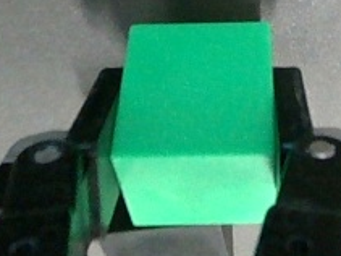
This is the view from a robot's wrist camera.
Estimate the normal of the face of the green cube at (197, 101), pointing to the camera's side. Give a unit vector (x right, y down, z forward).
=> (-0.08, -0.47, -0.88)
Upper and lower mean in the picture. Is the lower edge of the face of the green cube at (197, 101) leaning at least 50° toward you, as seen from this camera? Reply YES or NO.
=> NO
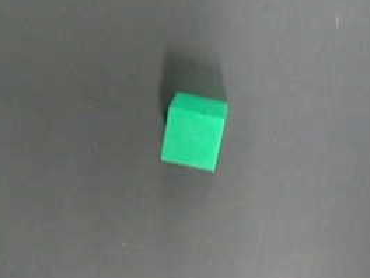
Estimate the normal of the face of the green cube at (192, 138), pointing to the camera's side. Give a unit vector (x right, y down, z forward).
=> (-0.17, 0.30, -0.94)
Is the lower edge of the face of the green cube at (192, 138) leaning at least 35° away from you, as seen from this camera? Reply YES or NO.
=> NO
